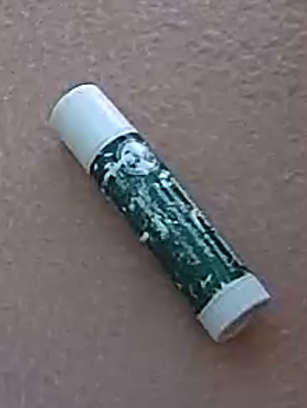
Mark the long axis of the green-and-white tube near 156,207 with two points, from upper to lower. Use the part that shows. 63,93 and 245,324
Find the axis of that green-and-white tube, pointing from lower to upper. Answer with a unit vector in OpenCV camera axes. (-0.58, -0.72, 0.38)
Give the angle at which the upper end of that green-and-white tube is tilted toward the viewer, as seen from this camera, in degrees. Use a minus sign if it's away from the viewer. -22
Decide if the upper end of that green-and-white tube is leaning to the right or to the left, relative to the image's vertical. Left
